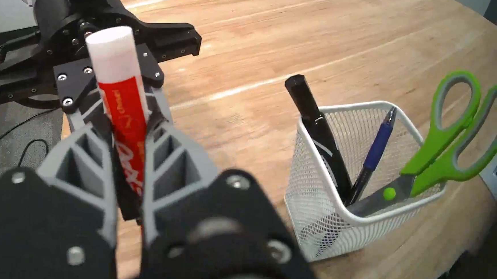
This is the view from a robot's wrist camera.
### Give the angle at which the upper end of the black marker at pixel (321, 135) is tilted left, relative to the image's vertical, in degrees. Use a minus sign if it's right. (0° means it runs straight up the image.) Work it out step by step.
Ends: upper (291, 76); lower (348, 199)
Result: 25

